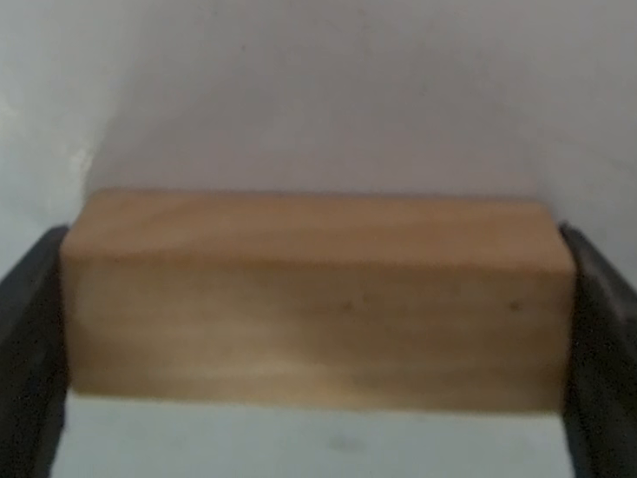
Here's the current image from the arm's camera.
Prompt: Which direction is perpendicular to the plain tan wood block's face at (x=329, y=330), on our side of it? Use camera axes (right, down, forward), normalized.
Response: x=-0.04, y=0.56, z=-0.83

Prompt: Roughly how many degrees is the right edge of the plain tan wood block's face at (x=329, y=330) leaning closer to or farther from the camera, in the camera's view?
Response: 2° closer to the camera

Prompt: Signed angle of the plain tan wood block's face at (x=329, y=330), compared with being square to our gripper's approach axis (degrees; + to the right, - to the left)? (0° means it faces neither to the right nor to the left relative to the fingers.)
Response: -4

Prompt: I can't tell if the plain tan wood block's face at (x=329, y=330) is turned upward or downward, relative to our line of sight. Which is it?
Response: downward

